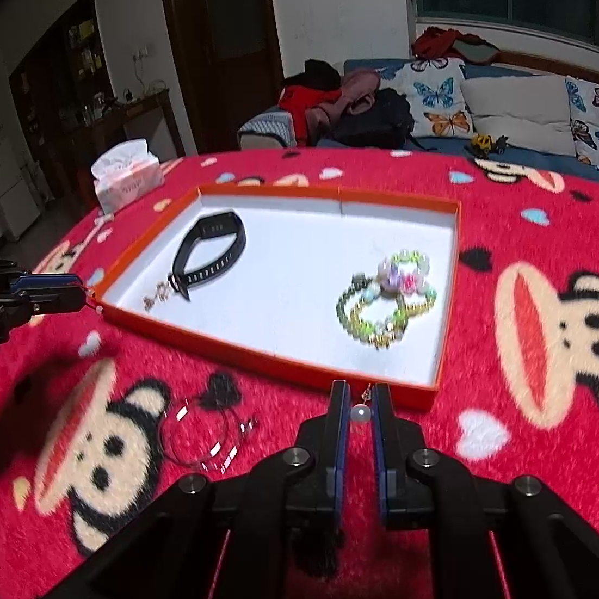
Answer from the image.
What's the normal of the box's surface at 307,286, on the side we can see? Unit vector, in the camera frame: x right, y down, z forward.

x=-0.19, y=-0.68, z=-0.70

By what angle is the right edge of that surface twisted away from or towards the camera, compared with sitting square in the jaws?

towards by 4 degrees

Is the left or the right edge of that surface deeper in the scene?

left

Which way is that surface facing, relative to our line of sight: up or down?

up

